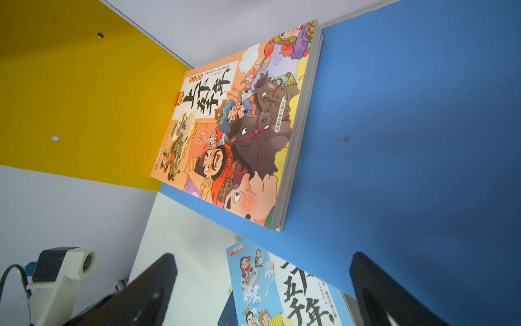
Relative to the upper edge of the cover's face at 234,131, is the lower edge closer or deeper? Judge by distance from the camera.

closer

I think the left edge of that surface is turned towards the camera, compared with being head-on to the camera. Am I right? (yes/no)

no

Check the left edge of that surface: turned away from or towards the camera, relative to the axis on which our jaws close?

away

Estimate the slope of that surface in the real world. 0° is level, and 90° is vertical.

1°

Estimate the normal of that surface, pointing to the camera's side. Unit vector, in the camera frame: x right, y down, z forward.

(-0.60, -0.26, -0.76)

